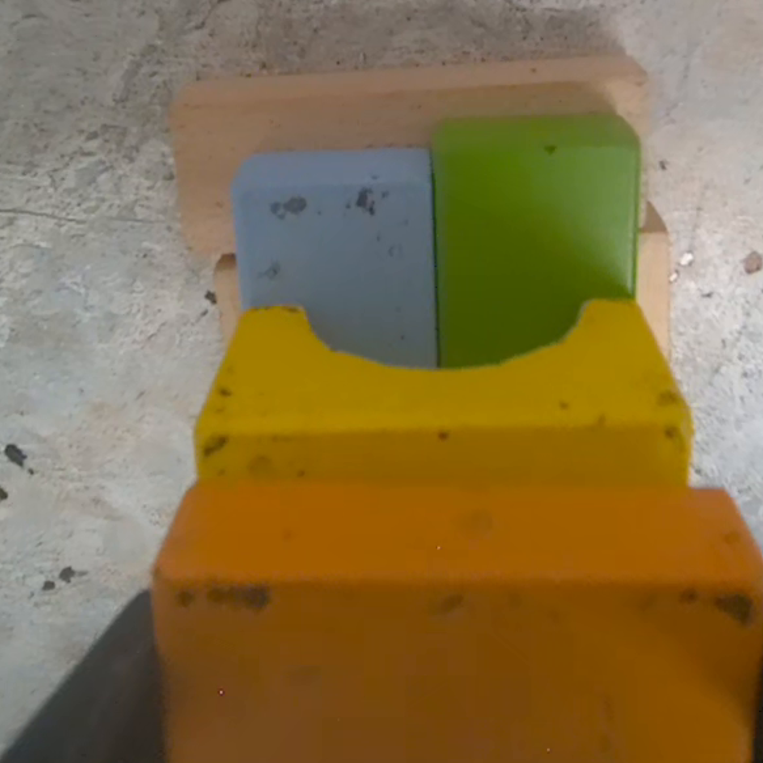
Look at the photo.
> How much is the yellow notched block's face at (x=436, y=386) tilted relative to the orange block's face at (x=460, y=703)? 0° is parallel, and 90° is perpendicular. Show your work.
Normal (right, down, forward): x=-0.04, y=-0.85, z=-0.53
Other normal: x=-0.06, y=0.49, z=-0.87
Result: 87°.
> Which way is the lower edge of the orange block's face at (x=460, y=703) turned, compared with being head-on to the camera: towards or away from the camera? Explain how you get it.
Normal (right, down, forward): x=-0.06, y=0.49, z=-0.87
Result: Away from the camera.
